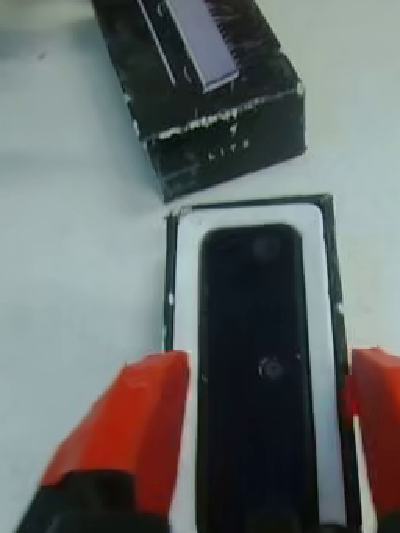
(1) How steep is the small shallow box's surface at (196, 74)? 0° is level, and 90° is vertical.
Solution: 1°
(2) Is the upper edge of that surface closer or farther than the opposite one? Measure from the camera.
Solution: farther
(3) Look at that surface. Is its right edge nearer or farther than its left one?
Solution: nearer
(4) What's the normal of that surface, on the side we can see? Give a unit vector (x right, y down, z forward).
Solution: [-0.15, -0.56, -0.81]
